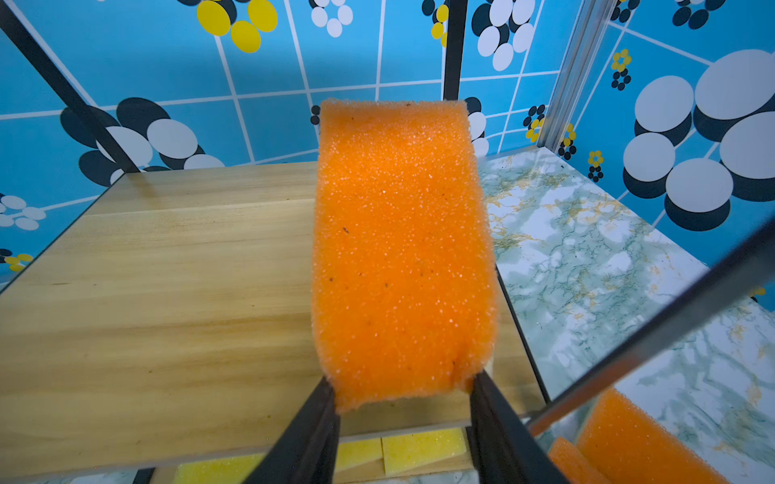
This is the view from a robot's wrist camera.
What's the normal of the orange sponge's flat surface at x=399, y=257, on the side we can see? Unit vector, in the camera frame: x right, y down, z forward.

x=0.04, y=-0.37, z=-0.93

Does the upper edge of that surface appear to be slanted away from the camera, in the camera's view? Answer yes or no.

Yes

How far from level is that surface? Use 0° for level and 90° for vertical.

22 degrees

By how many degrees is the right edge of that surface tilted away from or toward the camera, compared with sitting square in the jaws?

Away from the camera by 5 degrees

